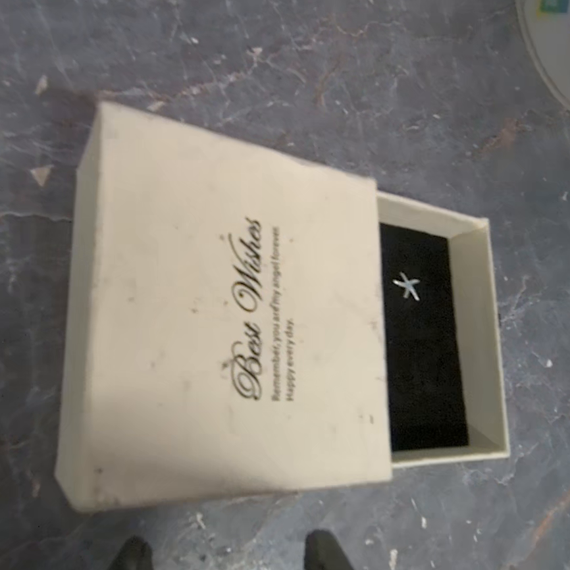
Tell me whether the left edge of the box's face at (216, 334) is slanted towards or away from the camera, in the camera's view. towards
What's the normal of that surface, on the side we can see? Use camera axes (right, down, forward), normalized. [0.56, -0.20, -0.81]
